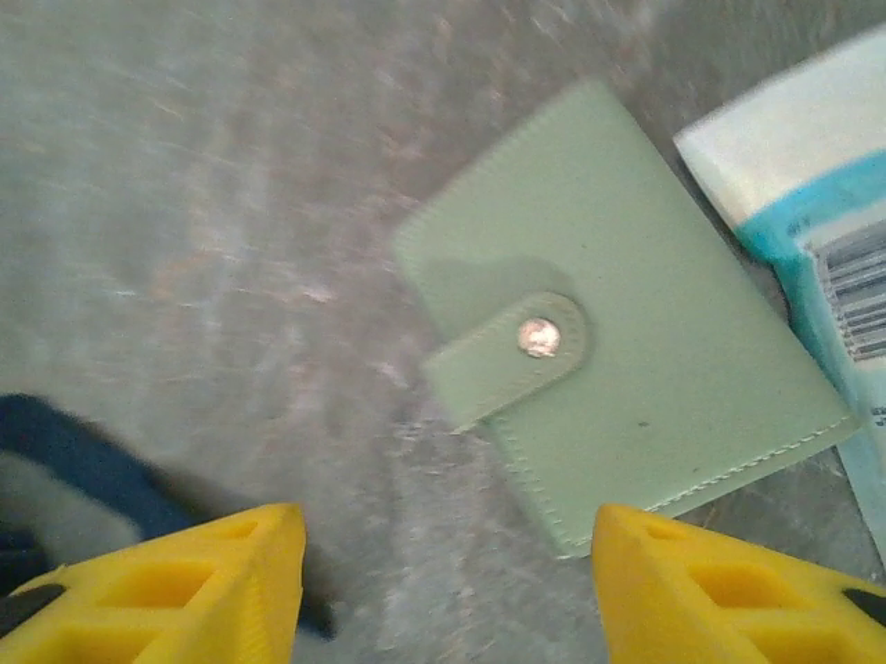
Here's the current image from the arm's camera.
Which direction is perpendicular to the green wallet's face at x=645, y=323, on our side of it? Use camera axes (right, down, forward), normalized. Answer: (-0.41, -0.11, -0.90)
